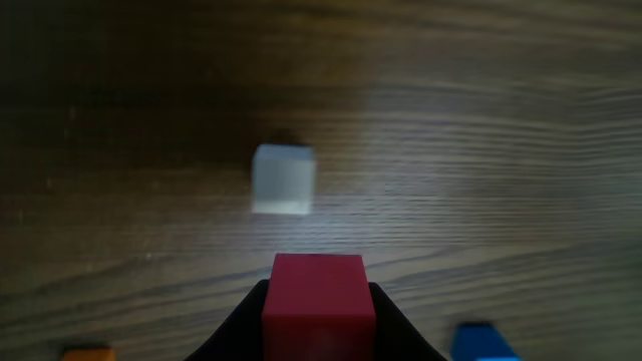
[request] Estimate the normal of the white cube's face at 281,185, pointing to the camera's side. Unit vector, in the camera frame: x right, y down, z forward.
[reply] (0.15, 0.27, -0.95)
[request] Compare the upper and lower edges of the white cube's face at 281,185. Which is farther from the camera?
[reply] The lower edge.
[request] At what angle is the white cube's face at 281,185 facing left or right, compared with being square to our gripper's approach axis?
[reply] Right by 11 deg.
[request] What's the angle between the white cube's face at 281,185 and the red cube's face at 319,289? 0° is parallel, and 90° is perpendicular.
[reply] 85 deg.
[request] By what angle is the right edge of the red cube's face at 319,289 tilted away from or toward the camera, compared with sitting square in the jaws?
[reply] Away from the camera by 2 deg.
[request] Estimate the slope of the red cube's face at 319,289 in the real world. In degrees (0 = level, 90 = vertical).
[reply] 87 deg.
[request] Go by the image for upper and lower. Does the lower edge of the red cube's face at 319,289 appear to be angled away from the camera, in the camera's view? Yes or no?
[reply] No.
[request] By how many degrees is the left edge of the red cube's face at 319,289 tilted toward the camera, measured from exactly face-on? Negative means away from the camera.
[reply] 3
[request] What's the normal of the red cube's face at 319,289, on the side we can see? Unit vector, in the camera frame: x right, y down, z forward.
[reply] (0.04, -0.94, -0.34)
